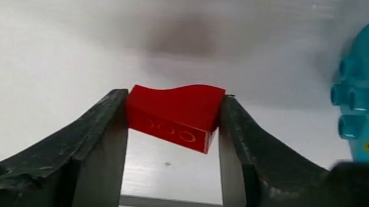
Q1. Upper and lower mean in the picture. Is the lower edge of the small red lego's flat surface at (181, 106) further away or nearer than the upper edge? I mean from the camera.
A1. nearer

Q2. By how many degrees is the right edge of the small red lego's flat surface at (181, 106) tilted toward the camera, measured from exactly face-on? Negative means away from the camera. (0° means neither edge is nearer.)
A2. -5

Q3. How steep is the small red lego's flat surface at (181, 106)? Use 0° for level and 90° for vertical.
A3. 89°

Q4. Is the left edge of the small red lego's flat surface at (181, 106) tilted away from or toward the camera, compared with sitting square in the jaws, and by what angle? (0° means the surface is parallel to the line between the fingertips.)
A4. toward the camera by 4°

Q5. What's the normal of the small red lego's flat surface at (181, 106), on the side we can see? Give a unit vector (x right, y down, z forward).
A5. [0.07, -0.61, -0.79]

